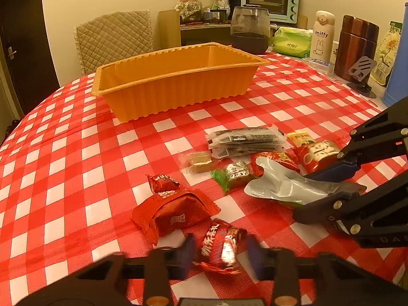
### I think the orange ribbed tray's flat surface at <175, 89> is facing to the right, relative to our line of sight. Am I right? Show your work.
Normal (right, down, forward): [0.38, 0.77, -0.50]
Result: Yes.

